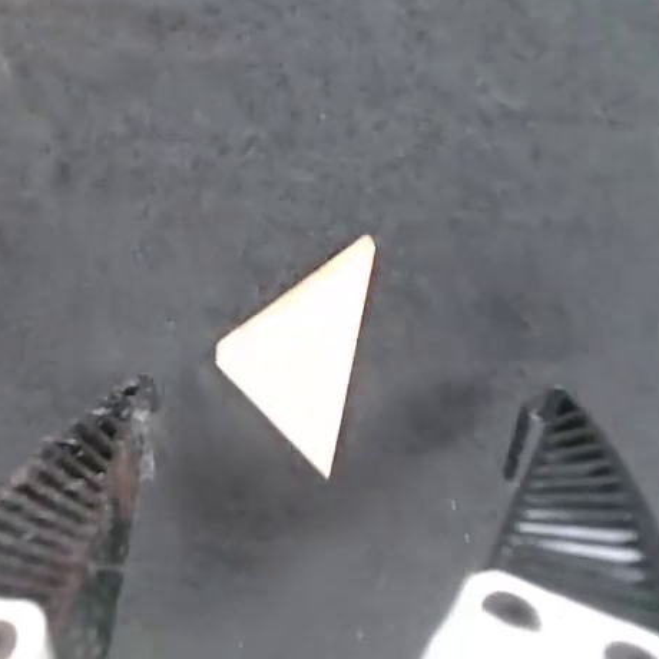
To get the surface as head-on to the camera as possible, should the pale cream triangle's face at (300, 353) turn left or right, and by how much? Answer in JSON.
{"turn": "left", "degrees": 7}
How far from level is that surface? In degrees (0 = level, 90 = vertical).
0°
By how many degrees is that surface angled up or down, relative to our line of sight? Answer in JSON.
{"direction": "down", "degrees": 34}
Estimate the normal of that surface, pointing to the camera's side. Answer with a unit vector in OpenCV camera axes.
[0.14, 0.52, -0.84]
